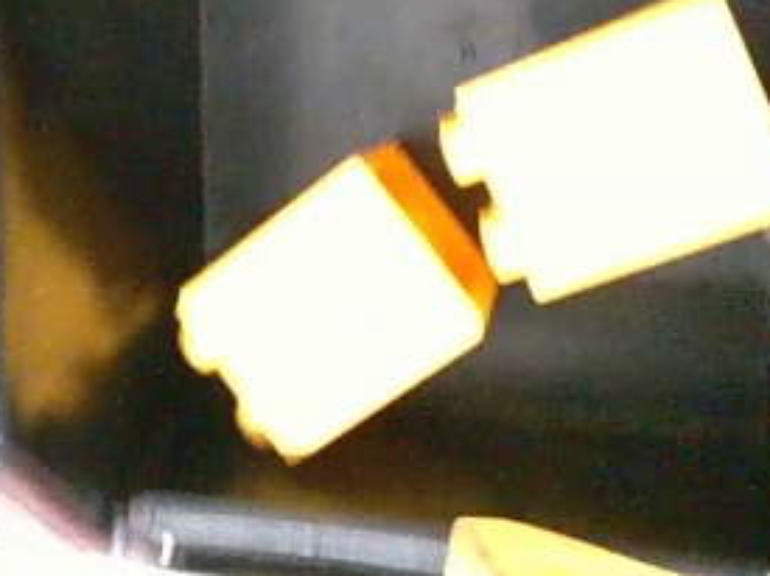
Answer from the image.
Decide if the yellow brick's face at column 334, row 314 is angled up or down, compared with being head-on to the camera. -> down
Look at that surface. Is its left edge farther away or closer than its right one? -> farther away
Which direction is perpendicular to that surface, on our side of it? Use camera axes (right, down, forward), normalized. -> x=-0.16, y=0.18, z=-0.97
